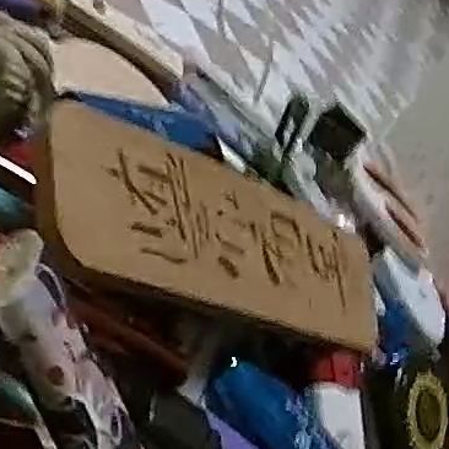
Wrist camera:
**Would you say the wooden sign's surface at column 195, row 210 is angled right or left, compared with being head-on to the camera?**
Right.

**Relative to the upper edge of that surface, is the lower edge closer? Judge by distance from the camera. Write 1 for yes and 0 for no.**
1

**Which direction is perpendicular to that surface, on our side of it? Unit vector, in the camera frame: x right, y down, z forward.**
(0.78, -0.31, -0.54)

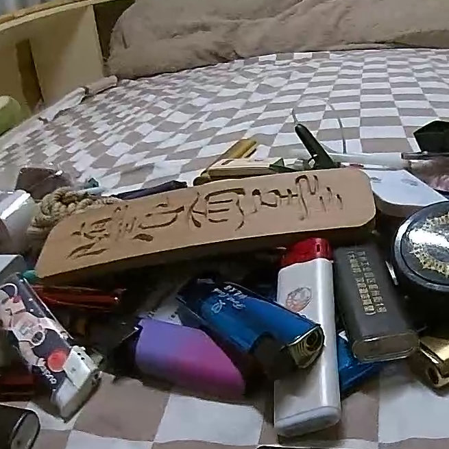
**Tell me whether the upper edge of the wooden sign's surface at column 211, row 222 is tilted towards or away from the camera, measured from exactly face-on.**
Away.

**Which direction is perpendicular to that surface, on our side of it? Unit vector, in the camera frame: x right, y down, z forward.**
(-0.24, -0.72, -0.66)

